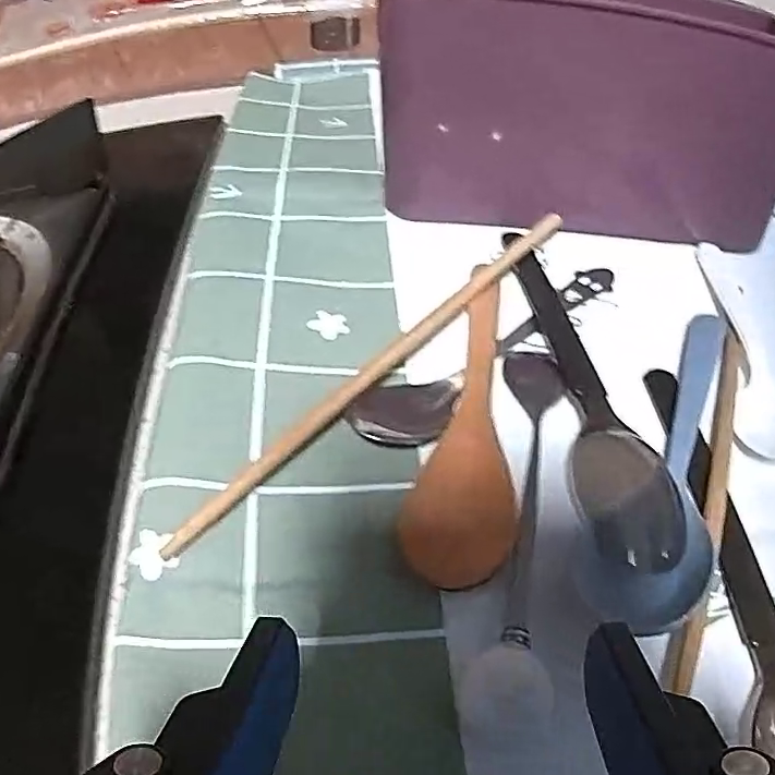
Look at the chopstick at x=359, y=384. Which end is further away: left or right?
Right.
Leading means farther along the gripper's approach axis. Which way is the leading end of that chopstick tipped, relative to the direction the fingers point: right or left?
Right.
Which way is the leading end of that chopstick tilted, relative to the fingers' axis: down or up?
Up.
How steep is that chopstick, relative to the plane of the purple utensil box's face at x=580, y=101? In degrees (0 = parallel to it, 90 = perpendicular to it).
57°.
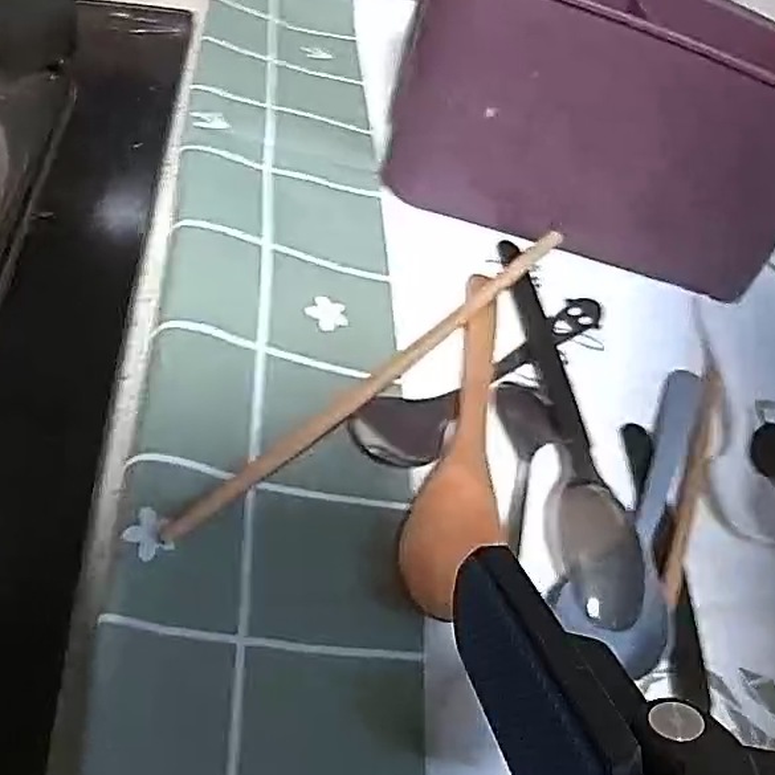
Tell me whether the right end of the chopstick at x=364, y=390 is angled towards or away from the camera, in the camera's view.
Away.
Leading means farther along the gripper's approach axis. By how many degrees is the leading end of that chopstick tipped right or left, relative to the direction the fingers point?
Right by 50°.
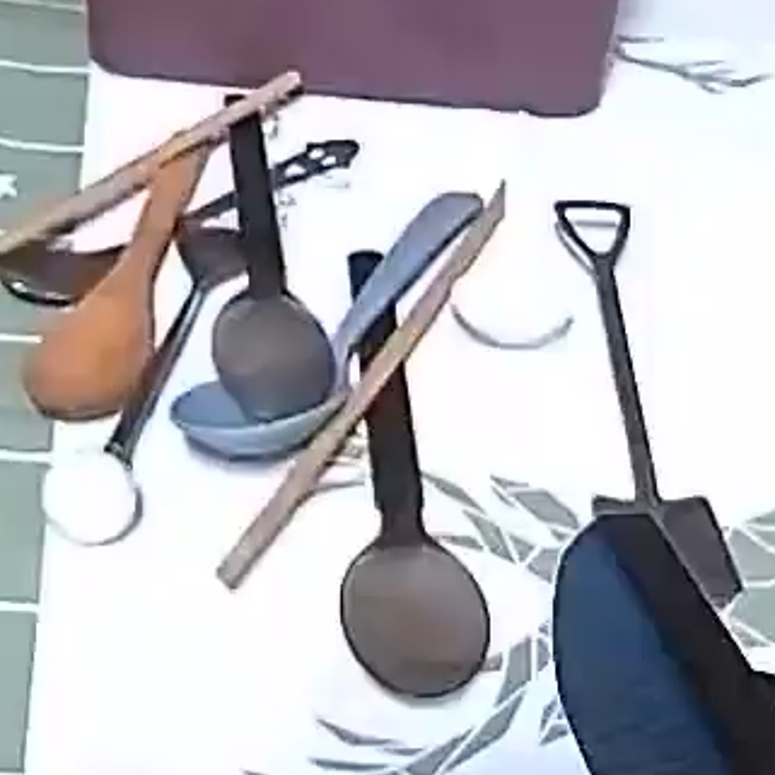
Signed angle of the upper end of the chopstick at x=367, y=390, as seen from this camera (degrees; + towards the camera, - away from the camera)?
-47
